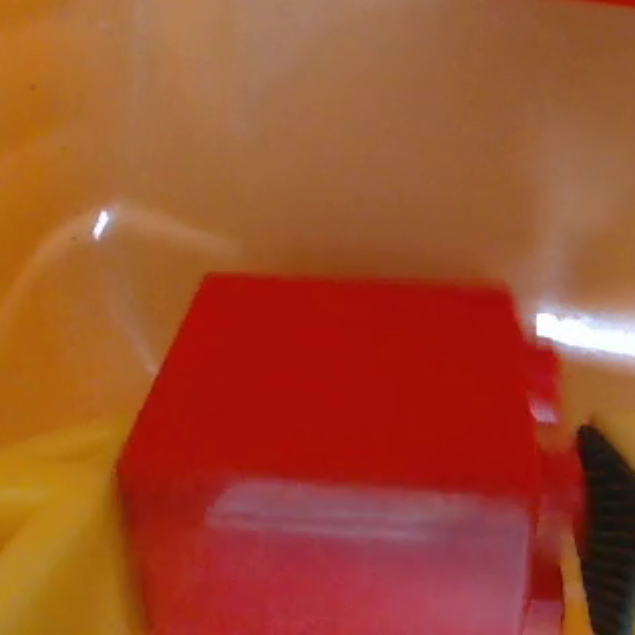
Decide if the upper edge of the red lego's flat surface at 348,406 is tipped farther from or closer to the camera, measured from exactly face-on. farther
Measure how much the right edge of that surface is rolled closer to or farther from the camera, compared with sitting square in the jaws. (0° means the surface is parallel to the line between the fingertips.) farther by 3 degrees
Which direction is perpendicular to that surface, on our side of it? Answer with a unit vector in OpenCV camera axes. (-0.01, -0.76, -0.65)
